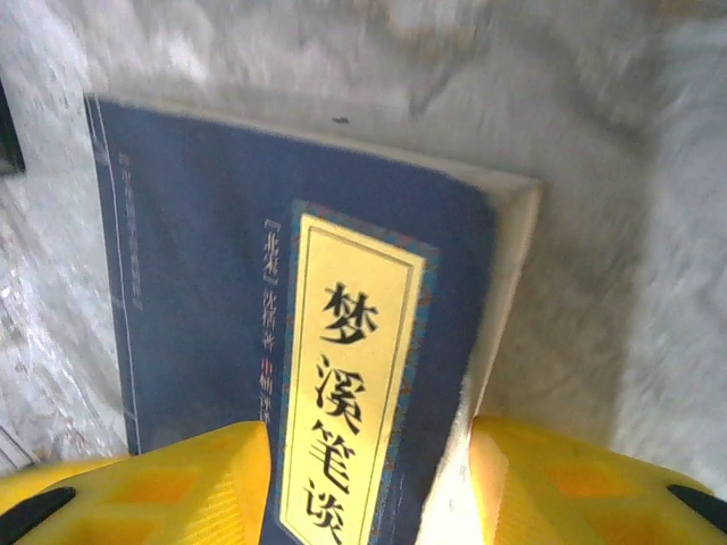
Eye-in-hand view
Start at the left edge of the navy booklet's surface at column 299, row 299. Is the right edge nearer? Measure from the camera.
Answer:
Yes
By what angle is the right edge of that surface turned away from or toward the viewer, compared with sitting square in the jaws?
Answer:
37 deg toward the viewer
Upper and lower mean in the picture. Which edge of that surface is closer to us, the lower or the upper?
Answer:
The upper edge
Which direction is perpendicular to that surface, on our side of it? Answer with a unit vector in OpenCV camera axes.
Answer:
x=-0.60, y=0.23, z=-0.77
